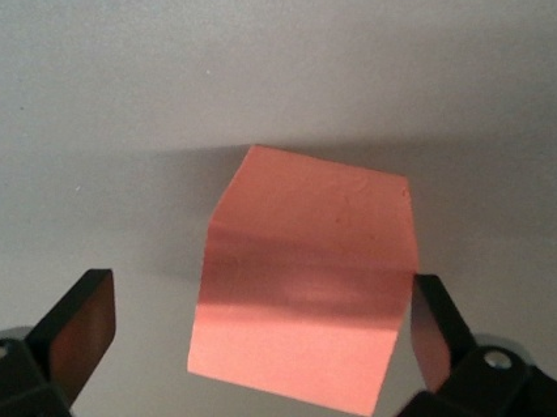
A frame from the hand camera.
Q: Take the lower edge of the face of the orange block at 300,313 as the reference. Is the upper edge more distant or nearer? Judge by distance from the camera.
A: Nearer.
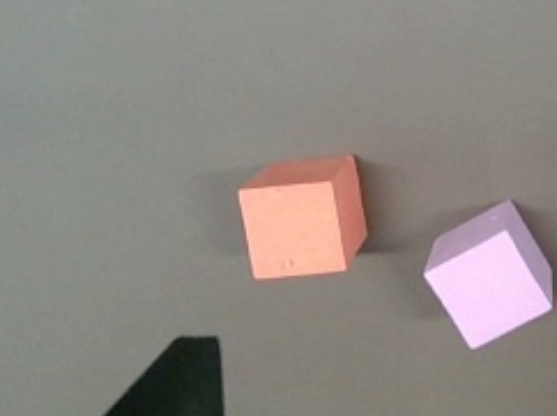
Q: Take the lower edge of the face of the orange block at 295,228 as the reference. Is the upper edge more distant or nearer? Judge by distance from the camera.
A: Nearer.
